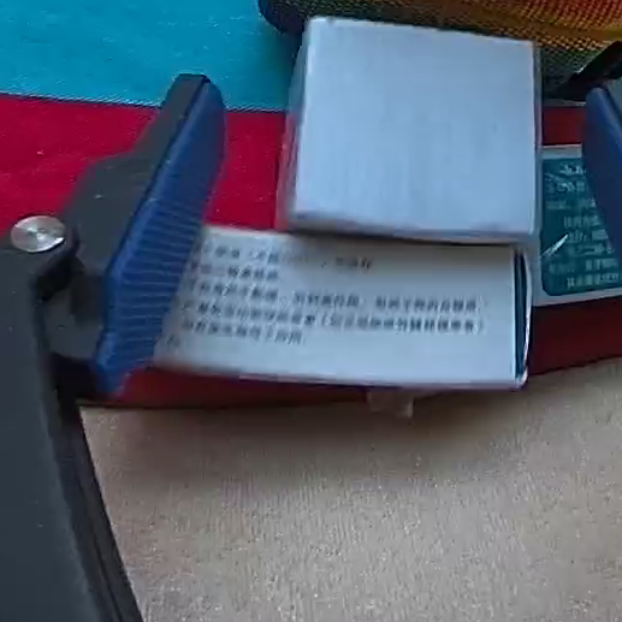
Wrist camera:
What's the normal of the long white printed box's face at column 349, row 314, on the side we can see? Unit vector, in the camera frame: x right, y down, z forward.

[0.06, 0.01, -1.00]

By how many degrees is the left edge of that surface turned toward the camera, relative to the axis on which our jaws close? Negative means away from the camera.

9

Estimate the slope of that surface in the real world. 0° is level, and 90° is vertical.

4 degrees

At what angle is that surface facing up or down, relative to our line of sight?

down by 1 degree

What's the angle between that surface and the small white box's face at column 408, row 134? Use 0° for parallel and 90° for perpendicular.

2 degrees

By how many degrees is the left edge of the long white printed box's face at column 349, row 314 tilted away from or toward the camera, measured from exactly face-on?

toward by 6 degrees

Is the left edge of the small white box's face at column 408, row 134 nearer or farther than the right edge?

nearer

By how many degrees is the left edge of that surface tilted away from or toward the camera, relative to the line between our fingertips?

toward by 11 degrees

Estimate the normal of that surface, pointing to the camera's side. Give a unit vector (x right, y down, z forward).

[0.09, 0.03, -1.00]

